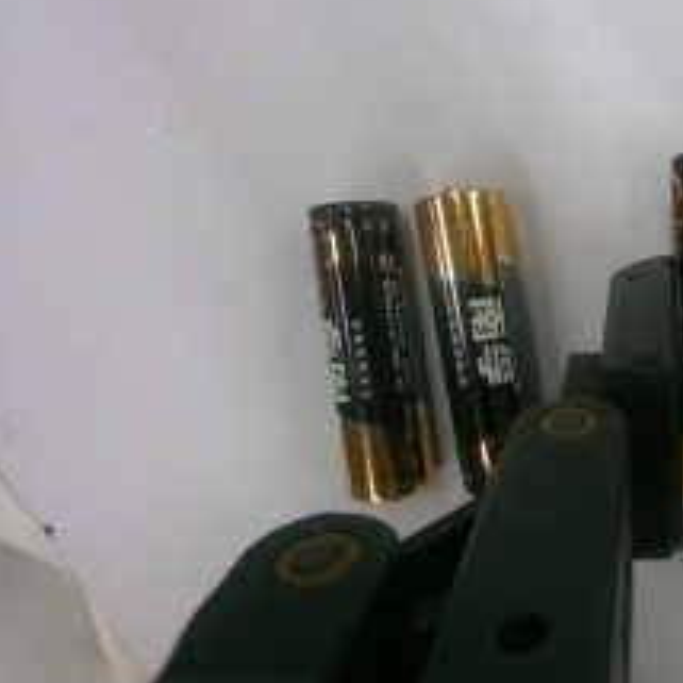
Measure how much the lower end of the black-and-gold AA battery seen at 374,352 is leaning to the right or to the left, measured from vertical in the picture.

right by 8°

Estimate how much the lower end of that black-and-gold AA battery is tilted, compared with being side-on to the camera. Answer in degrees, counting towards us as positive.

-6

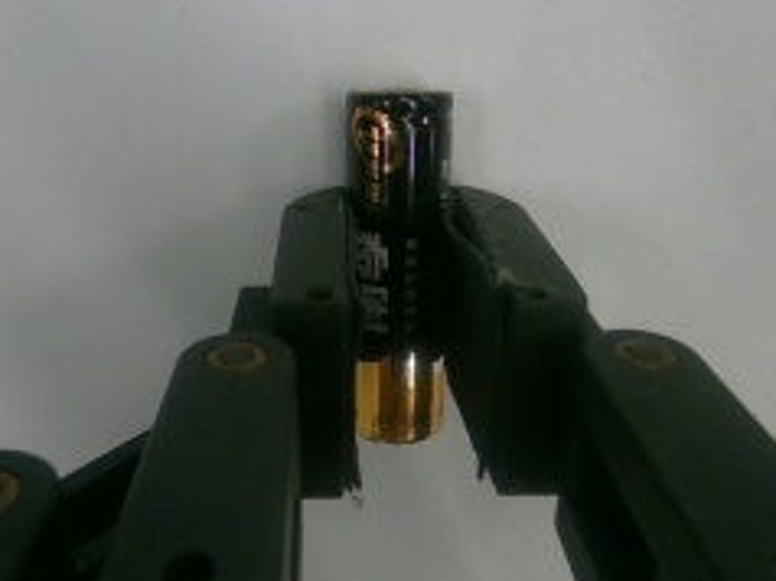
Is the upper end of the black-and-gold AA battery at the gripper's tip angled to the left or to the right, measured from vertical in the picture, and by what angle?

left by 1°

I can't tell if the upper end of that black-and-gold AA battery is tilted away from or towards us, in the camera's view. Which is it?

towards

